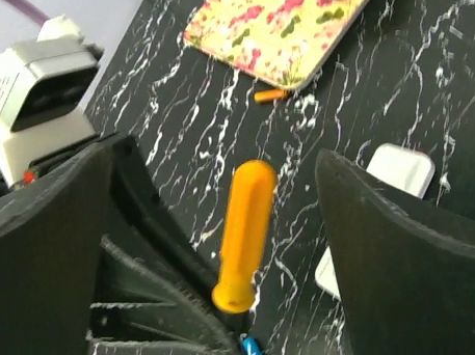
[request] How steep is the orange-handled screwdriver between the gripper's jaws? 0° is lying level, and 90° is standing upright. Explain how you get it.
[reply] Ends: lower (230,313); upper (258,160)
Axis, upper to lower (right, down, forward): [-0.15, 0.89, 0.44]
Up: [-0.60, -0.36, -0.71]
Result: 33 degrees
